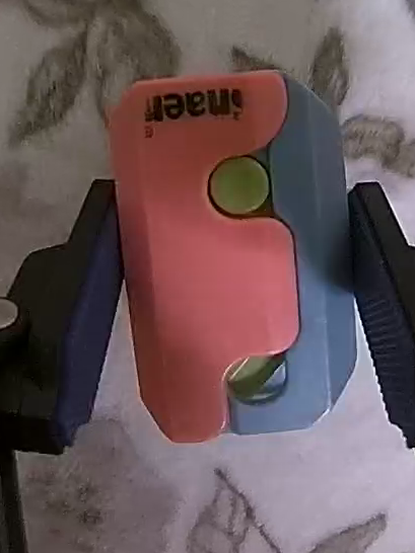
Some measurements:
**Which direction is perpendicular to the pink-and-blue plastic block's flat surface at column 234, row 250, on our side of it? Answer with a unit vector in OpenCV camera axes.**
(0.02, 0.26, -0.96)

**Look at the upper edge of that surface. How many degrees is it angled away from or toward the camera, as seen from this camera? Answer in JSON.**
{"direction": "toward", "degrees": 13}

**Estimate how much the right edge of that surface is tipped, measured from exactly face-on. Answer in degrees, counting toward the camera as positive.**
-4

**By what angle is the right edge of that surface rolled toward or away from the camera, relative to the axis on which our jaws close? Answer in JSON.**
{"direction": "away", "degrees": 3}

